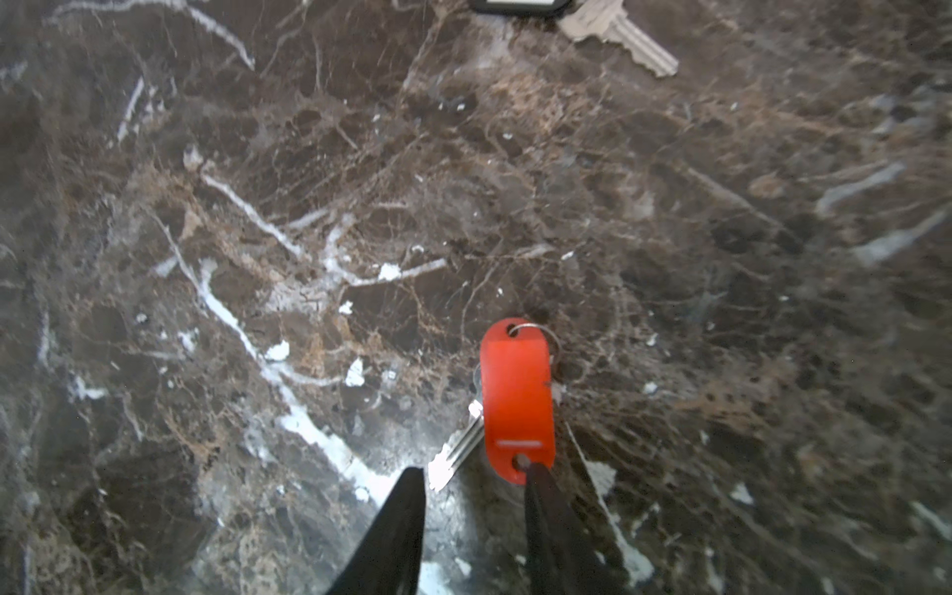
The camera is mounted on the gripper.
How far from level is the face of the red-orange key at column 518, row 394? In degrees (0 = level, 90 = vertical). 9 deg
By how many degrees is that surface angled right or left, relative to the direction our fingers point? 11 deg left
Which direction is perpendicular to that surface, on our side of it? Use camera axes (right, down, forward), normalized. x=-0.15, y=-0.08, z=-0.99
